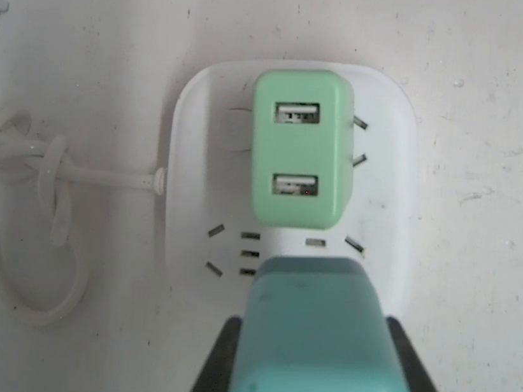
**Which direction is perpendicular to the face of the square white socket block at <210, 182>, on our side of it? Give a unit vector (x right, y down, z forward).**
(-0.30, 0.18, -0.94)

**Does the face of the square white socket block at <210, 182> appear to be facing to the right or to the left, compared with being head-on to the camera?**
To the left.

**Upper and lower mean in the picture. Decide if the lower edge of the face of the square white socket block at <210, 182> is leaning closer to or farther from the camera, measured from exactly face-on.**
Farther from the camera.

